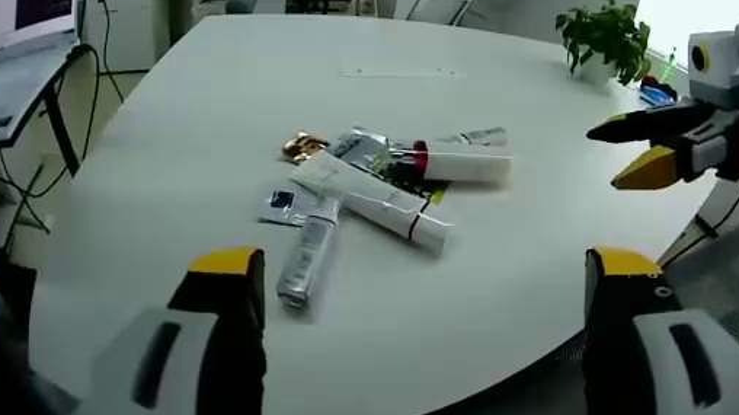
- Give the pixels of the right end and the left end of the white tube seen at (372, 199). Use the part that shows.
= (446, 237) and (301, 157)
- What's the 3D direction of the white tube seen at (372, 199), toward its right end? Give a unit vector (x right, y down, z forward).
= (0.78, 0.44, -0.44)
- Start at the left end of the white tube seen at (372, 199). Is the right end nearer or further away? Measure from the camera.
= Nearer.
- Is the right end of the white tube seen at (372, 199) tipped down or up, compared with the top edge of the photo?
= Down.
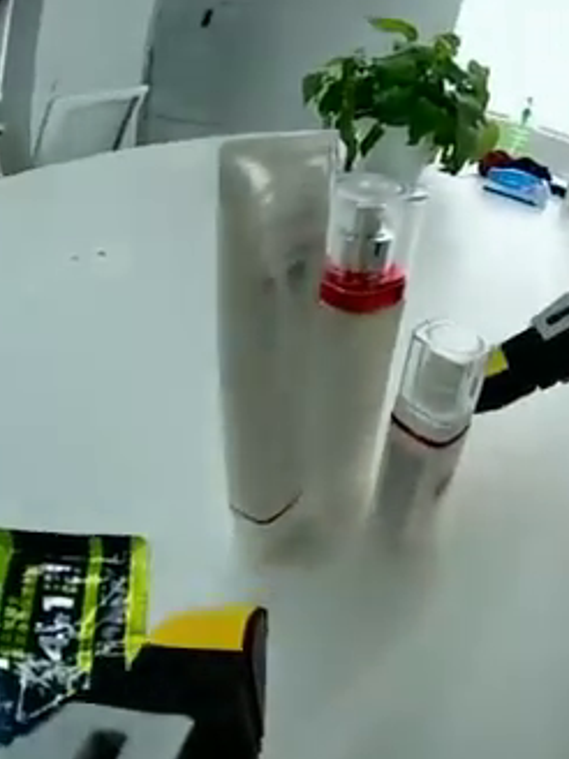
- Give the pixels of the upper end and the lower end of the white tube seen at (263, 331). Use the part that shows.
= (279, 129) and (268, 535)
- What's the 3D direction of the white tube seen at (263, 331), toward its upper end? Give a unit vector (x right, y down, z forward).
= (0.03, -0.82, -0.57)
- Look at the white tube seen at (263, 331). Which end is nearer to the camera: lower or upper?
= The upper end.
